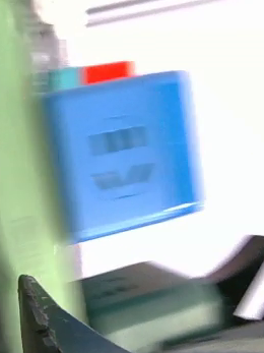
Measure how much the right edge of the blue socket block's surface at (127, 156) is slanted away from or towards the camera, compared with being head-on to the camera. away by 29°
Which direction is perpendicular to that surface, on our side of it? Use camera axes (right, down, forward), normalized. (0.49, 0.00, -0.87)
